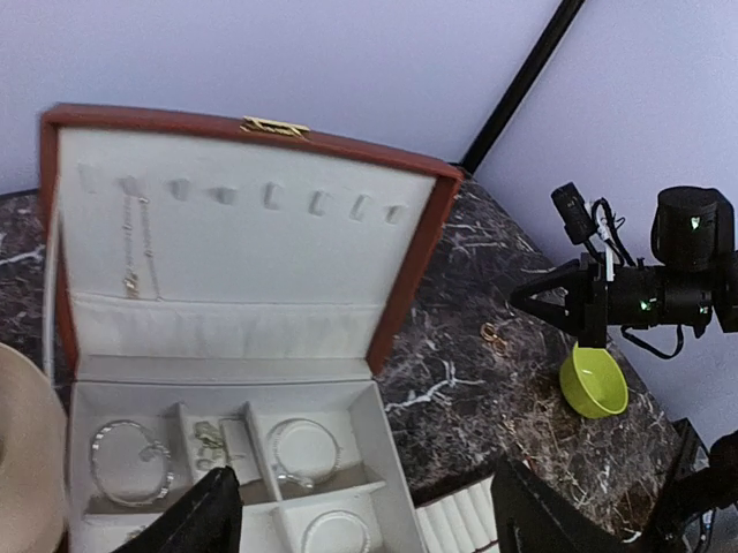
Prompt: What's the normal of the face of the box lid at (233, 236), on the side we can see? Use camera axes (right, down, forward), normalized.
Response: (0.35, 0.57, -0.74)

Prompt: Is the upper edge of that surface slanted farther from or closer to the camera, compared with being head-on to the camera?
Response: Closer to the camera

